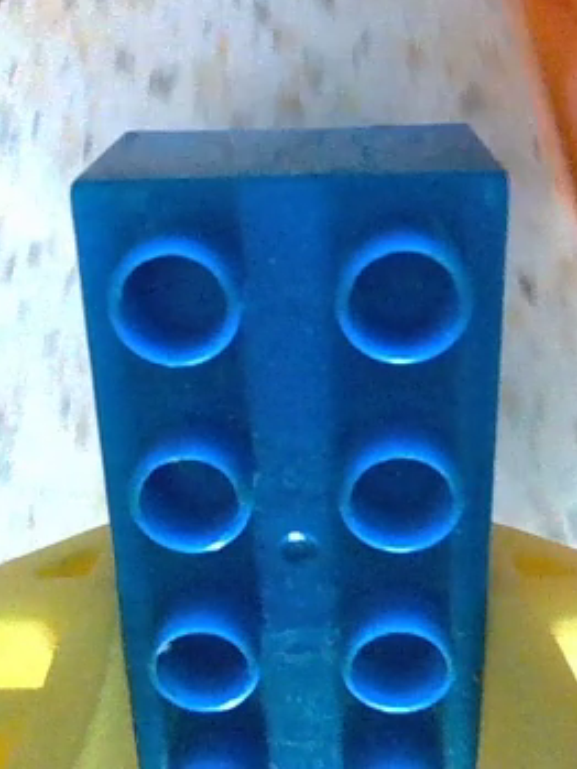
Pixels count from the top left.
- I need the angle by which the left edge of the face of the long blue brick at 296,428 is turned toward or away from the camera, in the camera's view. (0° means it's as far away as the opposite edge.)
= 2° away
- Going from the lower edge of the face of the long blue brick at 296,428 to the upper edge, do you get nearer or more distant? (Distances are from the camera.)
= nearer
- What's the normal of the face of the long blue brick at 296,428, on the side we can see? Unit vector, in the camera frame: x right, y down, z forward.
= x=-0.04, y=0.43, z=-0.90
